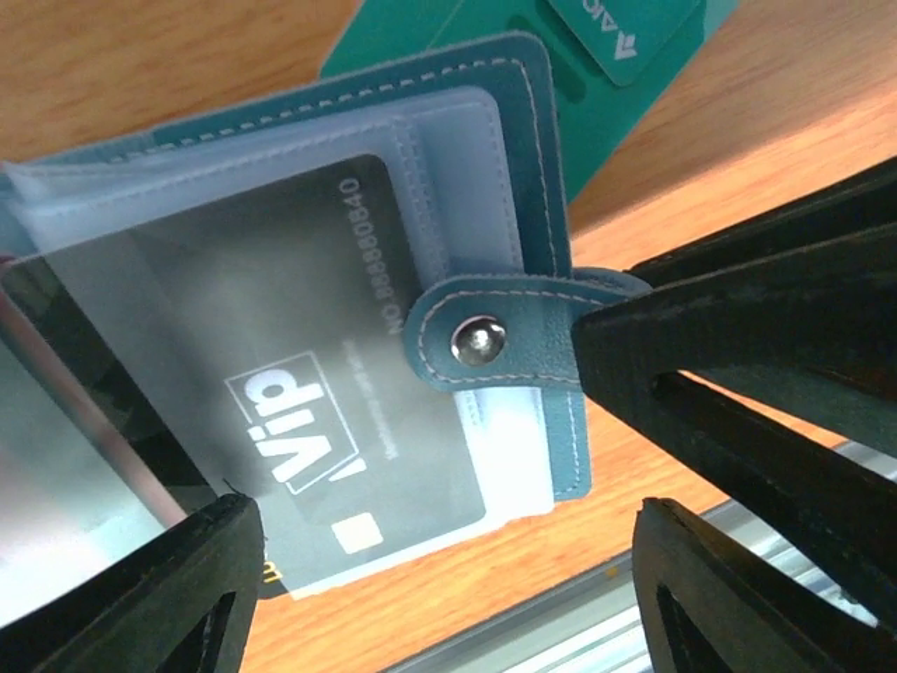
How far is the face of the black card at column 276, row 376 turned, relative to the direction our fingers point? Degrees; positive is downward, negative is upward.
7

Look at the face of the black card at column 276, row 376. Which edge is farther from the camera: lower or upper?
lower

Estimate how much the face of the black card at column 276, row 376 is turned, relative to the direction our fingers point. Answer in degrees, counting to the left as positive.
-16

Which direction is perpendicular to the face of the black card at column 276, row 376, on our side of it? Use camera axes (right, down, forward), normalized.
x=0.27, y=0.52, z=-0.81

